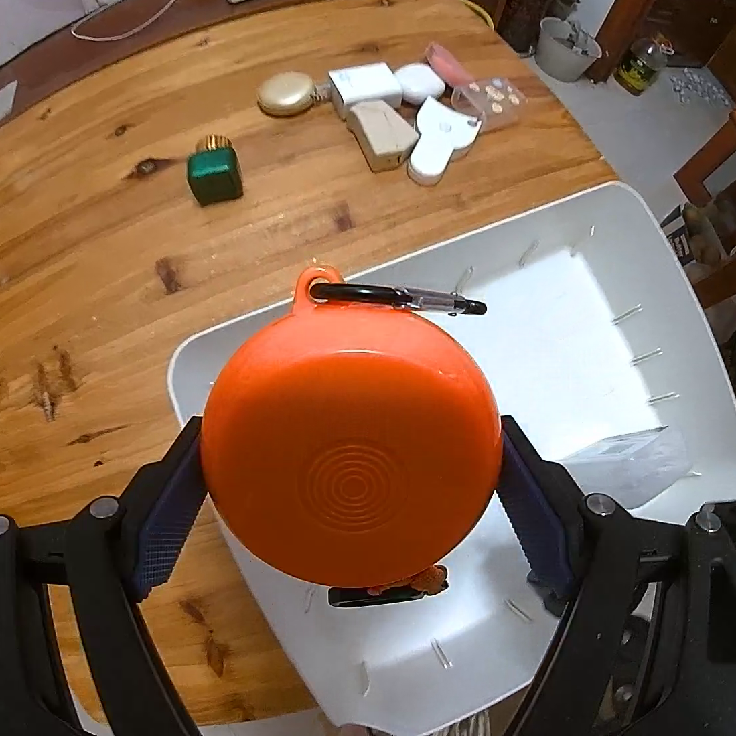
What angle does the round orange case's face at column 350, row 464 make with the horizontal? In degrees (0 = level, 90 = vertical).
24°

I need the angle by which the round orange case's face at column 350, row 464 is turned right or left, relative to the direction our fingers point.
1° right

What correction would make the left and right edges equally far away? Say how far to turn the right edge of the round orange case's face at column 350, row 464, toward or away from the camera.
Turn it 2° toward the camera

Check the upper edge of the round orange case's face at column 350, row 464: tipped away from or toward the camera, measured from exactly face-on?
Toward the camera

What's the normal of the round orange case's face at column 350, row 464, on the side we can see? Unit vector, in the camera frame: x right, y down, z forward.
[0.07, 0.24, -0.97]

